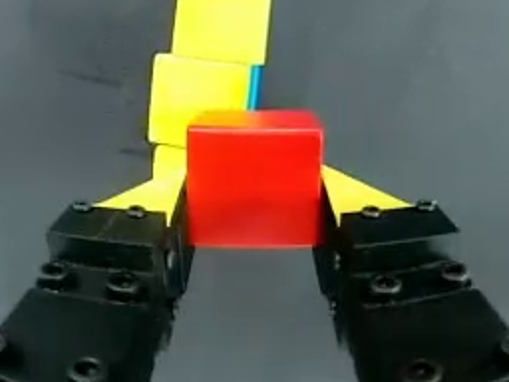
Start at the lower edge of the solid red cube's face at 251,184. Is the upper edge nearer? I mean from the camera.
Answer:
yes
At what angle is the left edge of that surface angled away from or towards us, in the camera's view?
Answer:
2 deg away
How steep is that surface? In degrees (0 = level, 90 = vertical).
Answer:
3 deg
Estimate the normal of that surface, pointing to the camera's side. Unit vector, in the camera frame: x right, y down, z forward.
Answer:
[-0.02, 0.38, -0.92]
